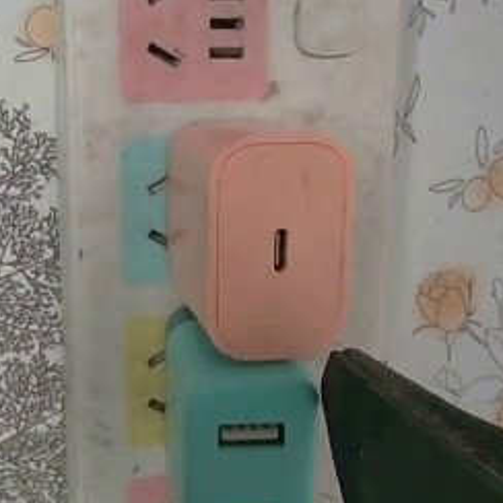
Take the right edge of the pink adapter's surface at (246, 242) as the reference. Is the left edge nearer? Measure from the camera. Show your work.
Normal (right, down, forward): [0.28, 0.21, -0.94]
Result: yes
